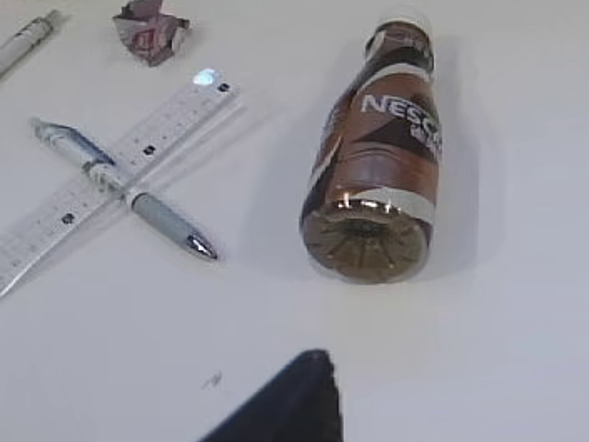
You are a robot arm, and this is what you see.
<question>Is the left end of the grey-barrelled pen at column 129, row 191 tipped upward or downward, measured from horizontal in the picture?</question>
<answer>Up</answer>
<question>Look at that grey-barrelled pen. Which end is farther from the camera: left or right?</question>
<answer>Left</answer>
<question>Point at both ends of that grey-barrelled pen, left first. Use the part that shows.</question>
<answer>column 35, row 116 and column 215, row 260</answer>
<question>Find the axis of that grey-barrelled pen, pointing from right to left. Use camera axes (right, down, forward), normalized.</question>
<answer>(-0.65, -0.50, 0.57)</answer>
